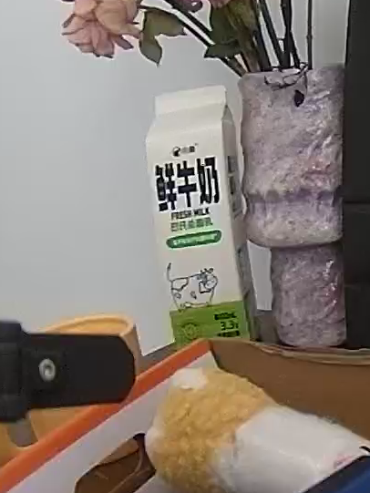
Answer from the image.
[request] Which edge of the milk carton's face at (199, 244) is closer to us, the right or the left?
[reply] Right
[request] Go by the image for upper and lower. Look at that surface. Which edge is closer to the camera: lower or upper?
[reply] Upper
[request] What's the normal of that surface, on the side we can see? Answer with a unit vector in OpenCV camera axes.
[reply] (-0.23, 0.17, -0.96)
